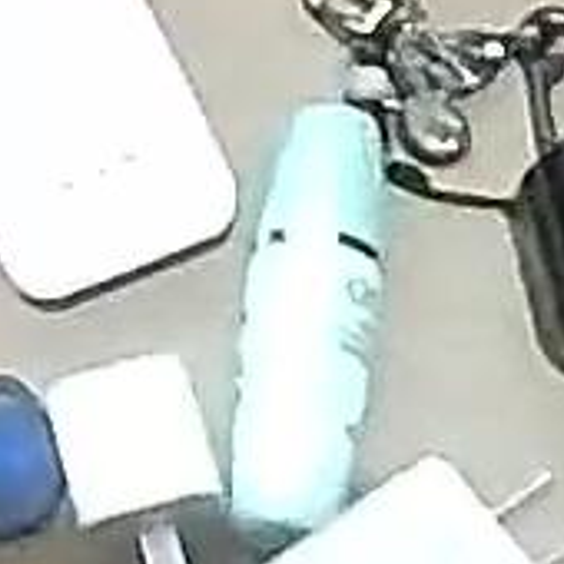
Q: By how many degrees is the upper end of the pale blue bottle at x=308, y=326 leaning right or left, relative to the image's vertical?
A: right by 8°
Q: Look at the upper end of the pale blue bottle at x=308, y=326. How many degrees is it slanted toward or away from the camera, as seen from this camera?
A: away by 28°
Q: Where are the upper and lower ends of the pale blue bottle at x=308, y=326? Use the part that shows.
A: x=338, y=100 and x=277, y=551
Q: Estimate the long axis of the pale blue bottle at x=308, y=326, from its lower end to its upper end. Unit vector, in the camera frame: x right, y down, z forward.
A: [0.12, -0.87, 0.48]
